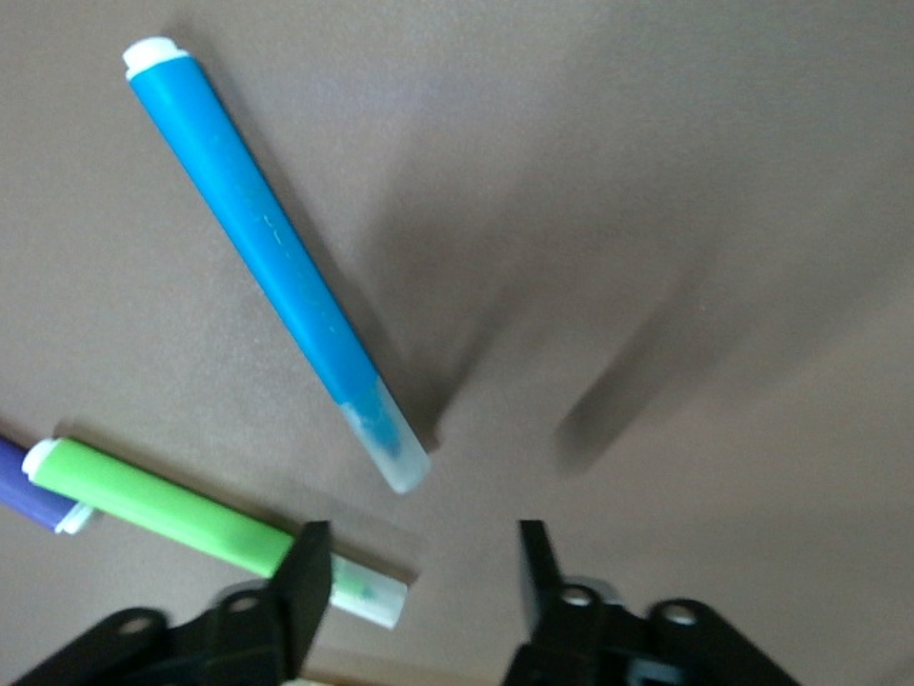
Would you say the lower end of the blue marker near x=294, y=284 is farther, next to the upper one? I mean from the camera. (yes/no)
Yes
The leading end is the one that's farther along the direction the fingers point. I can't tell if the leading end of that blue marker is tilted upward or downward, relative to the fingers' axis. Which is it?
Down
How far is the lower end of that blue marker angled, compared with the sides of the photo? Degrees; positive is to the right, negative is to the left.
32
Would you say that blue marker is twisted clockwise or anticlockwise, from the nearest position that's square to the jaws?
Anticlockwise
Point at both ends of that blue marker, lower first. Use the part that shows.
x=419, y=483 and x=141, y=41
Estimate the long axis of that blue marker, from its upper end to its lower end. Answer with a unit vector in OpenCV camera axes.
(0.43, 0.82, 0.39)
